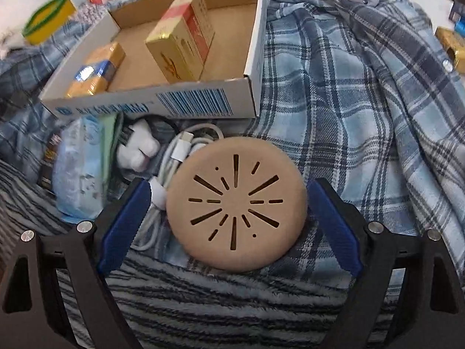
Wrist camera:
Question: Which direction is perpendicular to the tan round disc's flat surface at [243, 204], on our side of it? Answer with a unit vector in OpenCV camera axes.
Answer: x=-0.13, y=-0.28, z=-0.95

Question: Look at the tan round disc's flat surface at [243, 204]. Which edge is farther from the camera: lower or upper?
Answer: Upper

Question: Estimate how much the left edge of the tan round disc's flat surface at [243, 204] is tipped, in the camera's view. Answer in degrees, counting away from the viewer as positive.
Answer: 5

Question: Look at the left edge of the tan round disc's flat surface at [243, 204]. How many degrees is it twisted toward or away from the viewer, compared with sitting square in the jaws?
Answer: 8 deg away

